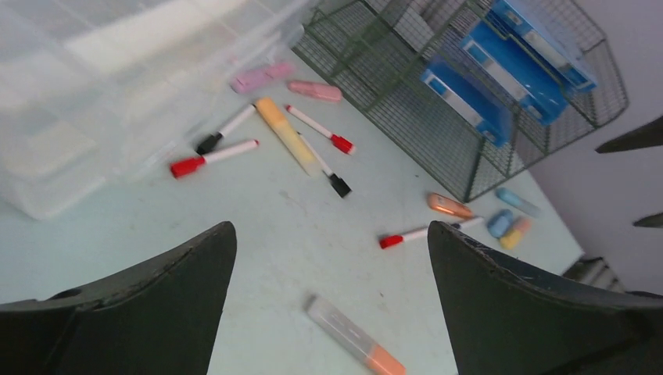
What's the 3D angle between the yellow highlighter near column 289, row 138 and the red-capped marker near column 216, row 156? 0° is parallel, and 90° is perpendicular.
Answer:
84°
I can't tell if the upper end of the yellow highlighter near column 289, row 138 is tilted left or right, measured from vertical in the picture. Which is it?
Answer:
left
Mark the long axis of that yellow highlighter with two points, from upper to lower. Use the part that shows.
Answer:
column 259, row 99 and column 319, row 174
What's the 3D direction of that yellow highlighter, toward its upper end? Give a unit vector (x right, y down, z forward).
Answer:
[-0.62, -0.78, 0.01]
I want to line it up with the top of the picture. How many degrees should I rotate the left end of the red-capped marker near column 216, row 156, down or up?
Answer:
turn it up by 18°
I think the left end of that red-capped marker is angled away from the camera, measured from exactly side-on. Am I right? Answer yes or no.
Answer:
no
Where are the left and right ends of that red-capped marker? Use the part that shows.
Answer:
column 171, row 171 and column 259, row 142
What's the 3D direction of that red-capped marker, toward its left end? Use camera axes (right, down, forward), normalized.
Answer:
[-0.63, 0.35, -0.69]
